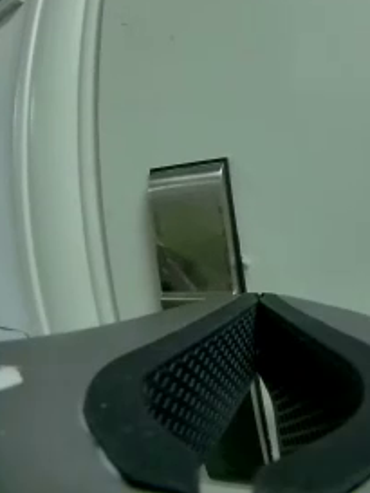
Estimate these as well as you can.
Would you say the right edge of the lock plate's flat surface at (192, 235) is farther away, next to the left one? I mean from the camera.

no

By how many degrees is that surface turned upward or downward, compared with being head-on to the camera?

down by 8°

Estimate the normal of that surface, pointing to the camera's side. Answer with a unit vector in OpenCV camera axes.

(-0.45, 0.16, -0.88)

